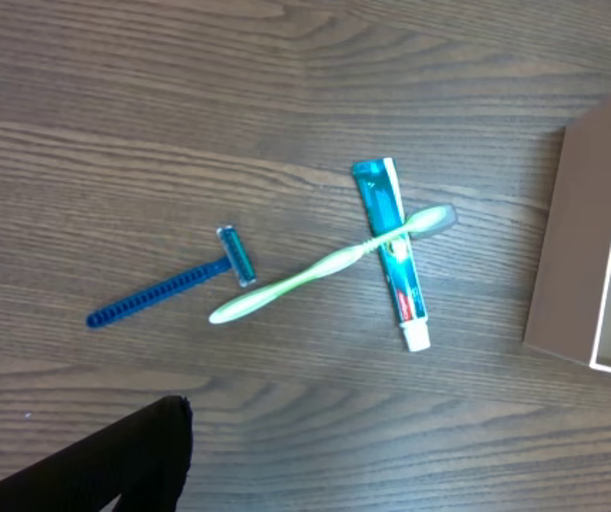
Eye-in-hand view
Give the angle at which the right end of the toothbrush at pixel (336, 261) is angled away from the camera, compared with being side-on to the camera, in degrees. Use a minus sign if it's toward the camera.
-3
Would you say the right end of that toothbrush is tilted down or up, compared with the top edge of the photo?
up
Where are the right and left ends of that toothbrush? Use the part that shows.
(453, 207) and (209, 321)
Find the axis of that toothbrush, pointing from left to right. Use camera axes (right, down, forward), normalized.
x=0.90, y=-0.43, z=-0.11
